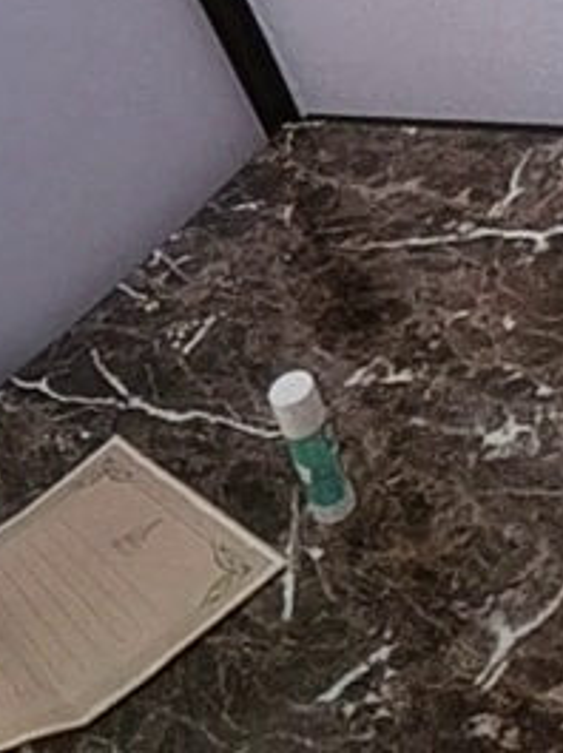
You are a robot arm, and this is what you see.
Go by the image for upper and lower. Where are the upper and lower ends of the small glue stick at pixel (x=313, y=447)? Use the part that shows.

(x=287, y=374) and (x=337, y=522)

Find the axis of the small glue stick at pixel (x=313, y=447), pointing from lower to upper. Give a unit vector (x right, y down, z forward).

x=-0.31, y=-0.74, z=-0.59

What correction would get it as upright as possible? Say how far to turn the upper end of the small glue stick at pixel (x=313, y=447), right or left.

turn it left by 1 deg

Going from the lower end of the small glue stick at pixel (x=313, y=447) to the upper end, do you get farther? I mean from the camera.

nope

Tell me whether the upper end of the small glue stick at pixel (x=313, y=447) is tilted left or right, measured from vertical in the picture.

left

